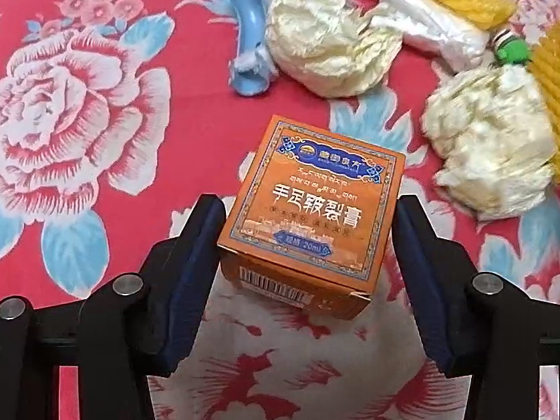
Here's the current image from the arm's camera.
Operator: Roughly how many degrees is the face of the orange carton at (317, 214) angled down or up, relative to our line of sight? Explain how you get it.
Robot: Normal (right, down, forward): [0.05, -0.43, -0.90]
Result: Up by 25 degrees.
